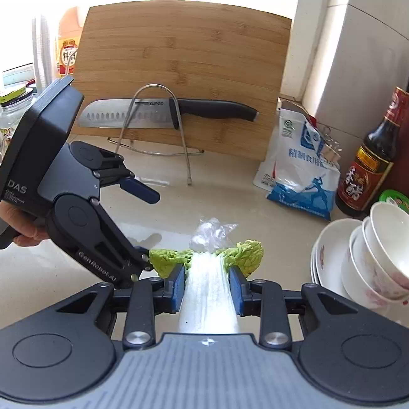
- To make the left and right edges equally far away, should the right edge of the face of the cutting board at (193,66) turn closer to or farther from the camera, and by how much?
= Turn it farther from the camera by 8 deg
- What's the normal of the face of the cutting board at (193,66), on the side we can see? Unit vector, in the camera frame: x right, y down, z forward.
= (-0.08, 0.35, -0.93)
